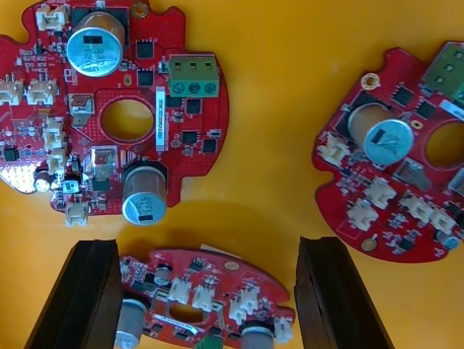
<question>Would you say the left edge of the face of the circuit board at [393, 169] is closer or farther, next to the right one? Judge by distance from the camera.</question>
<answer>Closer</answer>
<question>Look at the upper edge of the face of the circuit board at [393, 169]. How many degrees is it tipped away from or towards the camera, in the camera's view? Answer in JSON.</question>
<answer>{"direction": "towards", "degrees": 34}</answer>
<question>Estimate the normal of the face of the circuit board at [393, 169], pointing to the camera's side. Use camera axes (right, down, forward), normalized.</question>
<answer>(0.10, 0.53, -0.84)</answer>
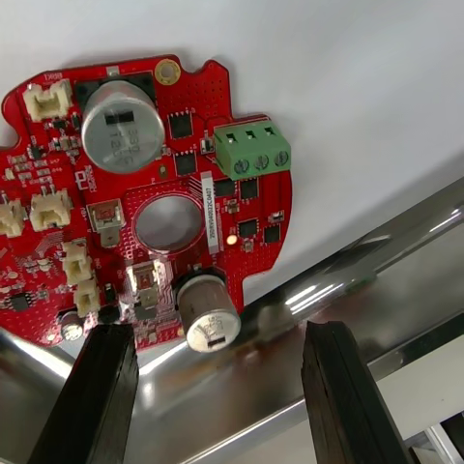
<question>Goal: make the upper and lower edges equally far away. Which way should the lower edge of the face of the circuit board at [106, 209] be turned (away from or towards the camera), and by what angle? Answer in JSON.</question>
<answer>{"turn": "towards", "degrees": 32}</answer>
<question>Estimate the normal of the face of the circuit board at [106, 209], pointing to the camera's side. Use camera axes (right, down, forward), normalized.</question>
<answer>(0.31, 0.57, -0.76)</answer>
